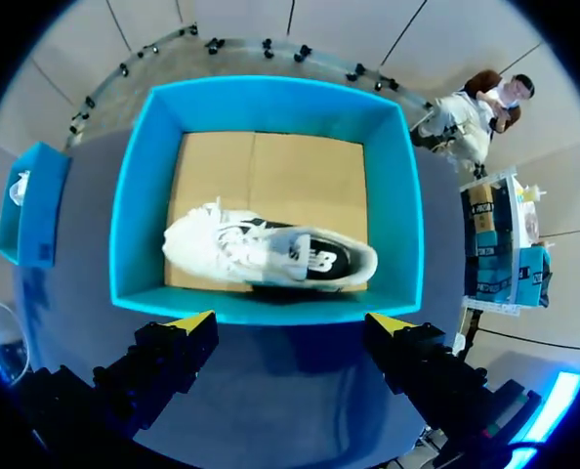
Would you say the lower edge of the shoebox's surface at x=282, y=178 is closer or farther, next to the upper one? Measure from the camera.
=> Closer.
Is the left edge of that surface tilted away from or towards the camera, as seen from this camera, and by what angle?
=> Towards by 6 degrees.
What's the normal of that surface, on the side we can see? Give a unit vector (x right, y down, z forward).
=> (0.13, -0.09, -0.99)
